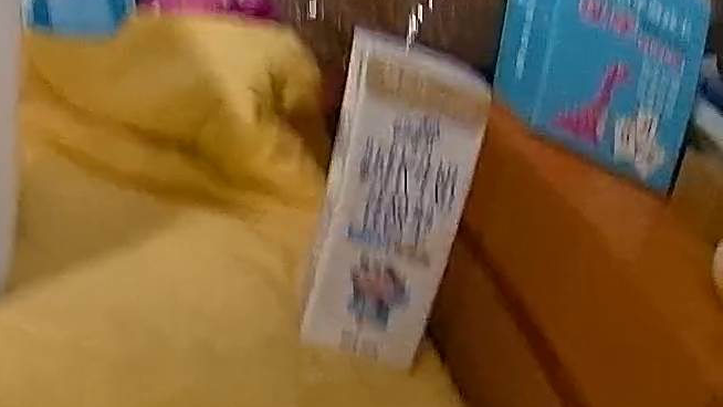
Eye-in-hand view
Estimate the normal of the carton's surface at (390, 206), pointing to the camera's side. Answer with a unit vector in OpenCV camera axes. (0.03, 0.33, -0.94)
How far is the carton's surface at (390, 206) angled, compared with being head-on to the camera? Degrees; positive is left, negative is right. -4
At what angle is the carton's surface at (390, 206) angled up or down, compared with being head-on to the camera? 19° down
